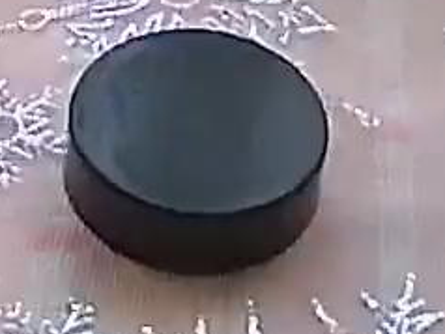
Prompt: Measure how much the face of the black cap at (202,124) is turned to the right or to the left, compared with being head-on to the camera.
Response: 6° right

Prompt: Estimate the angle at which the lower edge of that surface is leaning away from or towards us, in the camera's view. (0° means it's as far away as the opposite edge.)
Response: 44° towards

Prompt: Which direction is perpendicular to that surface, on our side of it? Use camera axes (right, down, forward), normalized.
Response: [0.08, -0.67, -0.74]

